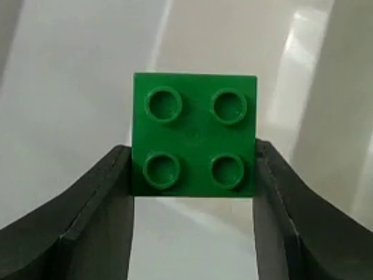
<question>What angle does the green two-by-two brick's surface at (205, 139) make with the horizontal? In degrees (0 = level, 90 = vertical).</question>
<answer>53°</answer>
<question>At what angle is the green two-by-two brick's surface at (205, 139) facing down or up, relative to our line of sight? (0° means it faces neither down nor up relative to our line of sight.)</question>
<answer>Down by 4°</answer>
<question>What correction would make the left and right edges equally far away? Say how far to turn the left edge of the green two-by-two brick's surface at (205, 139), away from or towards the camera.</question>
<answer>Turn it away from the camera by 4°</answer>
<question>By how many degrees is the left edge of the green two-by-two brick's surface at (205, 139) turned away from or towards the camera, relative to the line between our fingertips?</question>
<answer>Towards the camera by 5°</answer>
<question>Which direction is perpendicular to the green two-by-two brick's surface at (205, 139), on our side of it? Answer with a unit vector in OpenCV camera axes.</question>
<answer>x=0.03, y=0.08, z=-1.00</answer>
